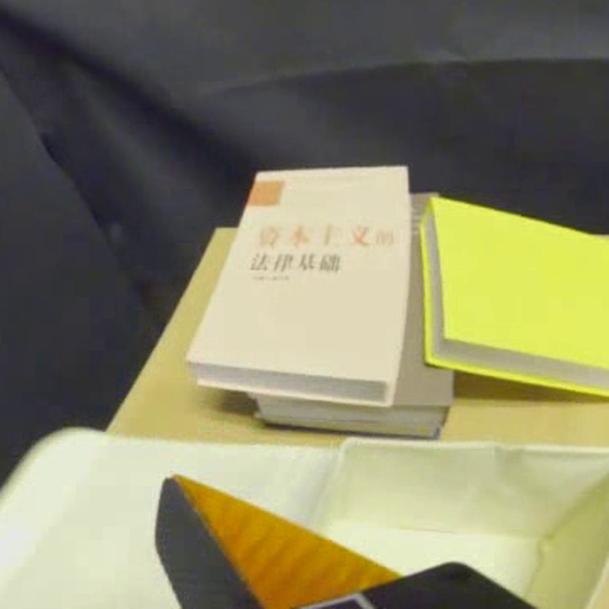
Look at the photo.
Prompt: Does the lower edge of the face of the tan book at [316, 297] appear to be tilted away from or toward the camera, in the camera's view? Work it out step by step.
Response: Normal (right, down, forward): [-0.10, -0.65, -0.75]
Result: toward

